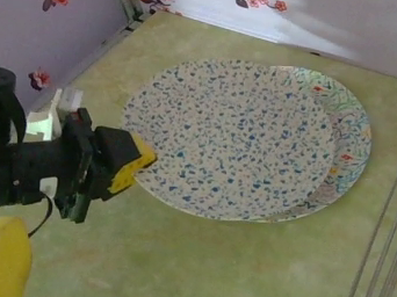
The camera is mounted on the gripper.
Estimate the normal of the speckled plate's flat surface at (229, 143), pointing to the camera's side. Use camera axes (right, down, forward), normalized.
(0.03, -0.65, -0.76)
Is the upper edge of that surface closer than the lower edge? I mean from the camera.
no
